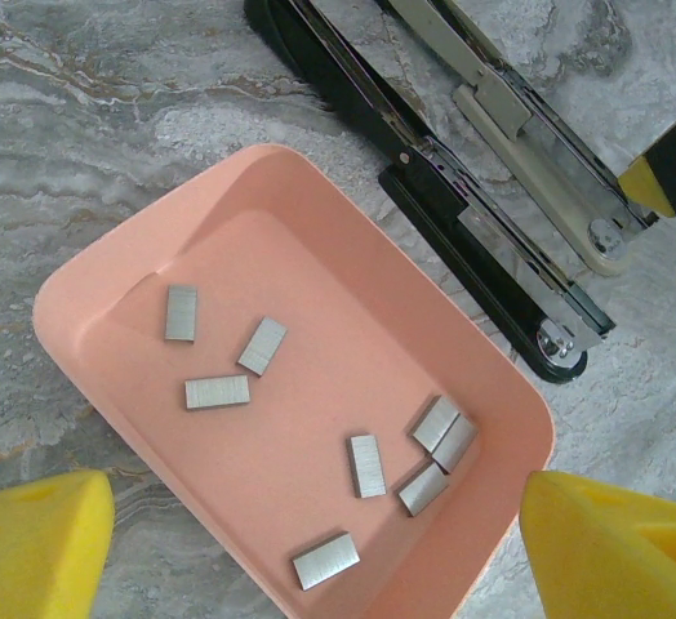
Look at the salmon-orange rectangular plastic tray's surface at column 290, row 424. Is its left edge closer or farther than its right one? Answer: Closer.
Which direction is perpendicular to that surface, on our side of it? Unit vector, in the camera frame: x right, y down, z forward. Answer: (0.31, -0.35, -0.88)
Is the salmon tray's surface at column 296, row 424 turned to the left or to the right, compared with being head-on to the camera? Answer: To the right.
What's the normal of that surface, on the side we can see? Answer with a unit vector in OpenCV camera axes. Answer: (0.32, -0.35, -0.88)
